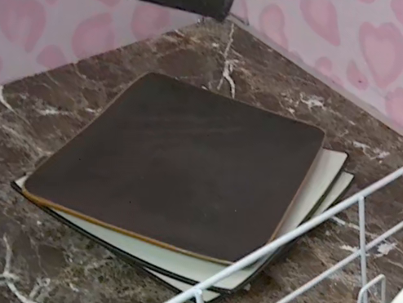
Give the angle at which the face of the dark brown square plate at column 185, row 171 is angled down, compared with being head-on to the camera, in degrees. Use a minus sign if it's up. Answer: -52
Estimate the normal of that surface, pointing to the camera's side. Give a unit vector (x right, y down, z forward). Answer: [-0.04, -0.80, -0.60]
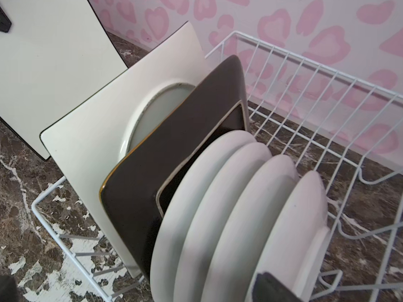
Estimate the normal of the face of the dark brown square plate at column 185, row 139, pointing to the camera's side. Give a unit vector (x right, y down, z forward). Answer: [0.66, -0.08, -0.74]
